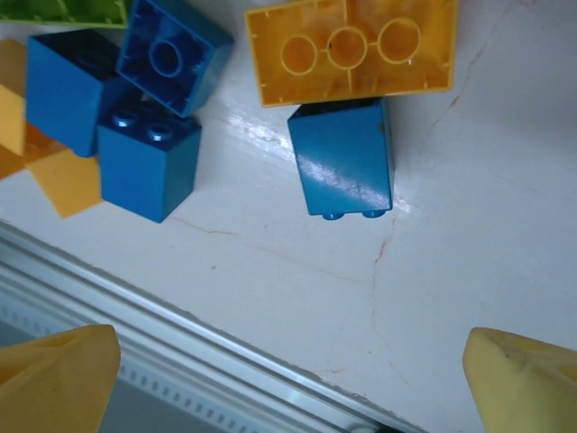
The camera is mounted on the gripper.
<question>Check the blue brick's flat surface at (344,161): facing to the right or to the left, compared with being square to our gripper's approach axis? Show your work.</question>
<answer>Normal (right, down, forward): x=-0.27, y=0.50, z=-0.82
Fingers: x=0.01, y=-0.45, z=0.89
Result: to the left</answer>
